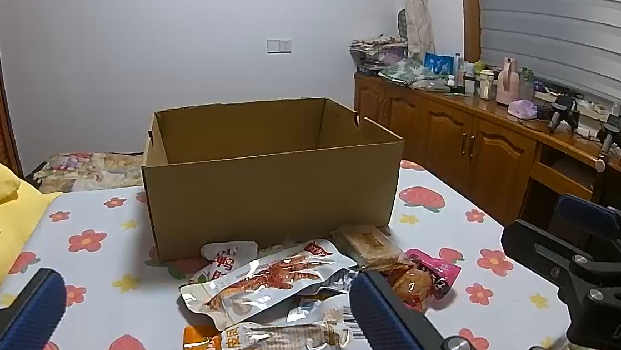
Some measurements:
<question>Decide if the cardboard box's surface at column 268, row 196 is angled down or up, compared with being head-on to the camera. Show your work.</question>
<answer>Normal (right, down, forward): (0.36, 0.45, -0.82)
Result: Down.</answer>
